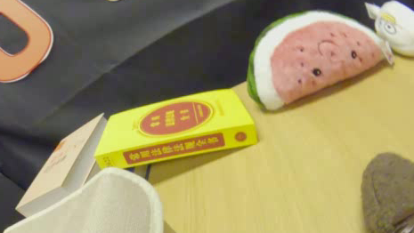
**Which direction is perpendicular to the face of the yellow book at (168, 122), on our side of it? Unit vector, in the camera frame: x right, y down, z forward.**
x=-0.20, y=-0.86, z=-0.46

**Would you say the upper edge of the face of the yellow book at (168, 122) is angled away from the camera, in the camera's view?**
yes

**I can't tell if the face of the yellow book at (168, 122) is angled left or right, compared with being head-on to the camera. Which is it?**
left

